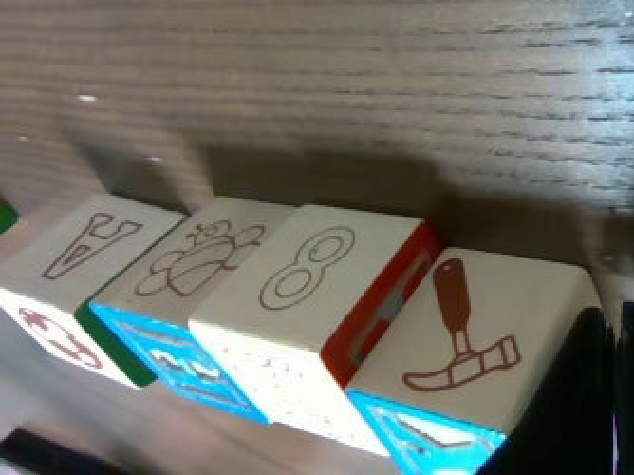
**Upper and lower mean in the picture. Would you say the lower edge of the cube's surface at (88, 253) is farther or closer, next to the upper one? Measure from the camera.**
Closer

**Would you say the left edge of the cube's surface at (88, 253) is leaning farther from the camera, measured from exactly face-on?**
Yes

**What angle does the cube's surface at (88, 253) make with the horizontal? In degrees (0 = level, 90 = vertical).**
86 degrees

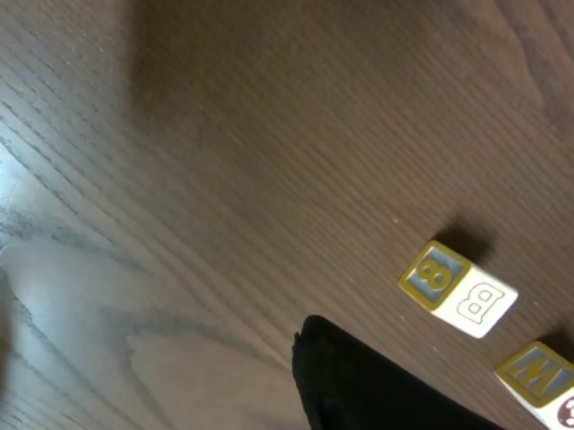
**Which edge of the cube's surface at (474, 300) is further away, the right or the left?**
Right

